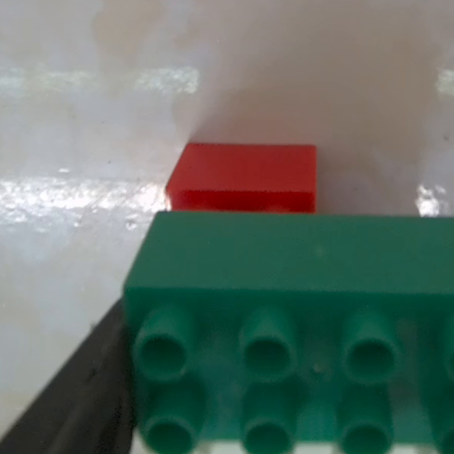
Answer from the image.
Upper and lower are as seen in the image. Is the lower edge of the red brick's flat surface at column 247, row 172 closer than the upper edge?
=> yep
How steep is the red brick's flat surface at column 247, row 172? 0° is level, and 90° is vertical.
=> 89 degrees
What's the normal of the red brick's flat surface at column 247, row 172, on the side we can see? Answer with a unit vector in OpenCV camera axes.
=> x=-0.04, y=-0.84, z=-0.54
